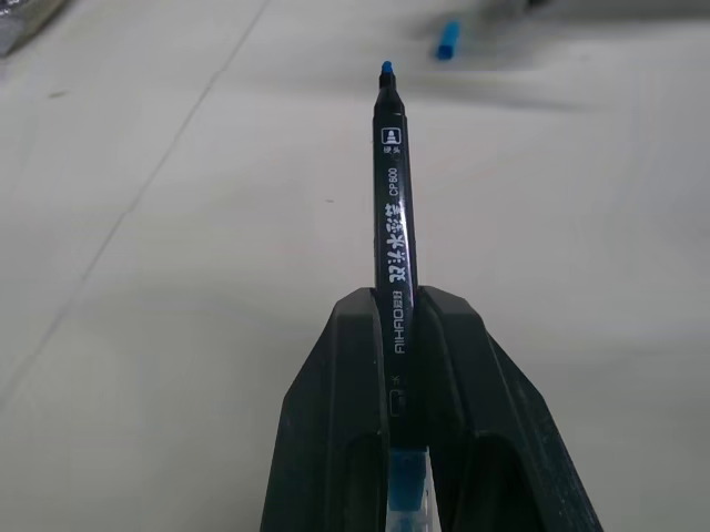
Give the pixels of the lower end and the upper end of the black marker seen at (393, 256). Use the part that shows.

(399, 447) and (387, 61)

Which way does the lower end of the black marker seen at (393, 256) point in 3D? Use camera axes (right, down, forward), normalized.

x=-0.01, y=0.91, z=-0.42

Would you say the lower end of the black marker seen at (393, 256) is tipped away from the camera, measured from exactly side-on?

No.

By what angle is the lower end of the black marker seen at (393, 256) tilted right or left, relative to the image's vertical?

Right by 2°.

